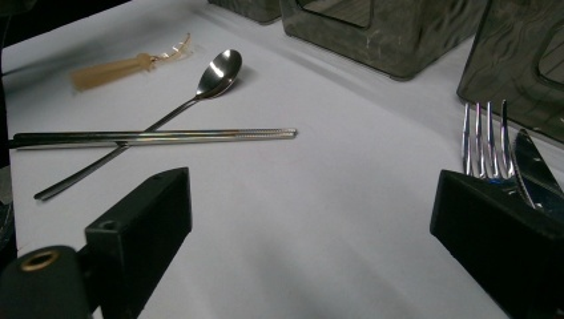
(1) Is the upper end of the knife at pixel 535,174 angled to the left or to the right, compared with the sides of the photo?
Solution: to the left
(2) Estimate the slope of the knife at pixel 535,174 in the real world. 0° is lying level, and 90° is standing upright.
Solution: 1 deg
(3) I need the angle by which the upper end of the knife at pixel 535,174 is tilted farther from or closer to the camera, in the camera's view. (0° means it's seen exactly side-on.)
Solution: farther from the camera by 36 deg
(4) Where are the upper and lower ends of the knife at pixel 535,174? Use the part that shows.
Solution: 516,131 and 556,222
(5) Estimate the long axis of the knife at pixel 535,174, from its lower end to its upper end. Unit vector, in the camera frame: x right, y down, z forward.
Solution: x=0.21, y=-0.75, z=0.63
